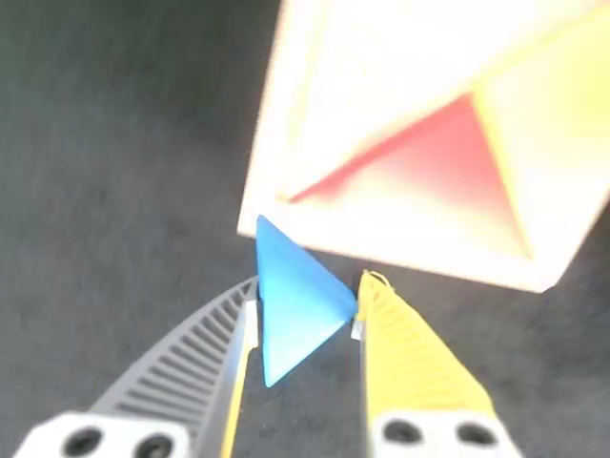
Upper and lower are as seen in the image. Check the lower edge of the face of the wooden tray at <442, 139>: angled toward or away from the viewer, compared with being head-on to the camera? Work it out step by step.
Normal (right, down, forward): [0.03, 0.45, -0.89]
Result: Away
